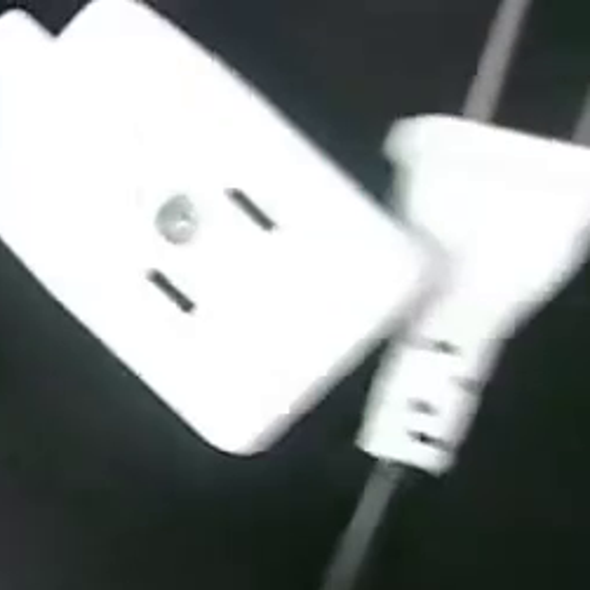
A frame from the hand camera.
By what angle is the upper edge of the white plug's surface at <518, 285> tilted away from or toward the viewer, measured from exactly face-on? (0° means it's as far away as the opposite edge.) 1 degree toward the viewer
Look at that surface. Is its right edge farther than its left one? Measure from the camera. yes
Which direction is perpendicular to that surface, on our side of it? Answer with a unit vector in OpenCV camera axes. (0.08, 0.01, -1.00)
